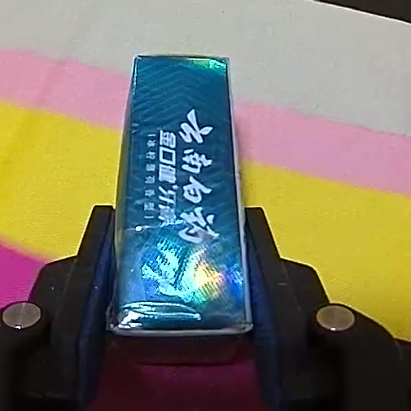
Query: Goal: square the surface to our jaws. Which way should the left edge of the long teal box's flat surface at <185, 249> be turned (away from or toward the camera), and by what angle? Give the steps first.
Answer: Normal (right, down, forward): x=0.04, y=-0.51, z=-0.86
Line between the fingertips: x=1.00, y=0.00, z=0.07
Result: turn it toward the camera by 1°
